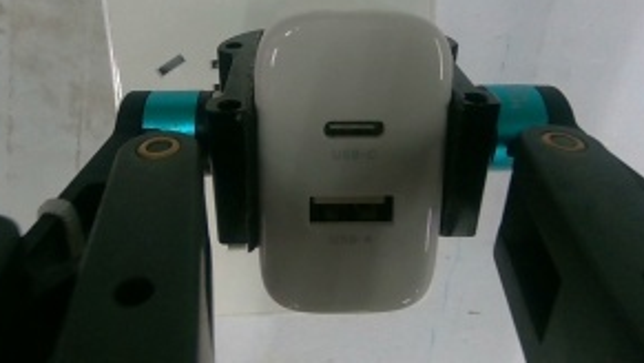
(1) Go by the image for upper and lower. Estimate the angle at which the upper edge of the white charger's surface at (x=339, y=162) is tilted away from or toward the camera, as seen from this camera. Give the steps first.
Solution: Normal (right, down, forward): [0.04, 0.38, -0.92]
Result: 20 degrees toward
